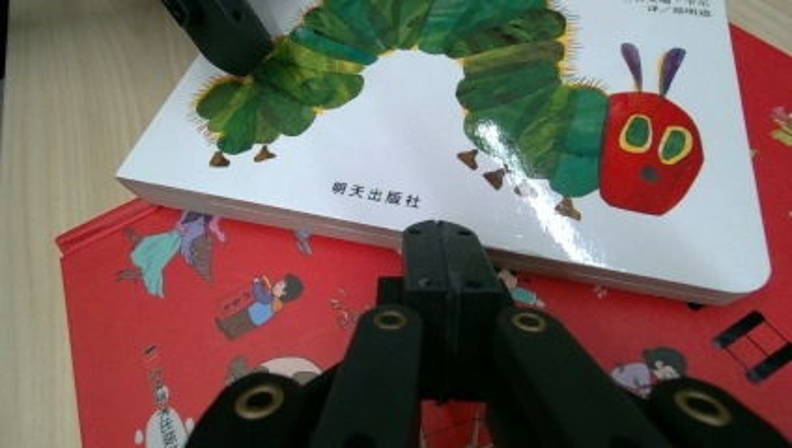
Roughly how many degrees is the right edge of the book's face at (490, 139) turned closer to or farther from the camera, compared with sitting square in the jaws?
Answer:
5° closer
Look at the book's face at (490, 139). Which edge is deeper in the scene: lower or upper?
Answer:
Upper
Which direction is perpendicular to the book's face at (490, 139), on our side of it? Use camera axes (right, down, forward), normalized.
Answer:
x=-0.09, y=-0.46, z=-0.88
